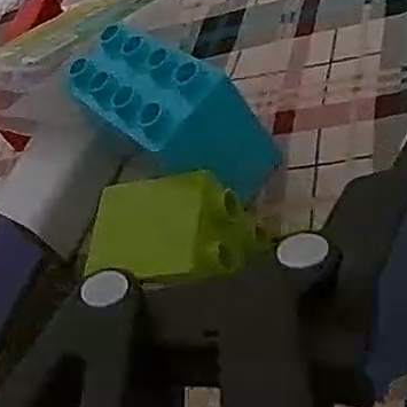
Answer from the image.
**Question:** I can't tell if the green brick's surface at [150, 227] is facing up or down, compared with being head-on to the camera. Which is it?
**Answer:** up

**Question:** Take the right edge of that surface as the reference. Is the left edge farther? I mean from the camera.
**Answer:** yes

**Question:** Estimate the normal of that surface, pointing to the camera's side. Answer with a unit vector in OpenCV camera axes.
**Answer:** (-0.54, -0.51, -0.67)

